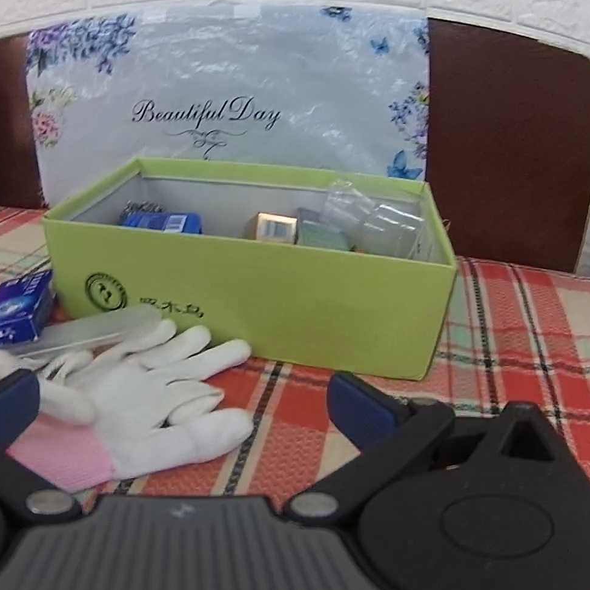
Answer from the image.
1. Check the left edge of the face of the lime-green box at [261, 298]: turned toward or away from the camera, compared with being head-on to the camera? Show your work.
Normal (right, down, forward): x=-0.16, y=0.54, z=-0.83
Result: away from the camera
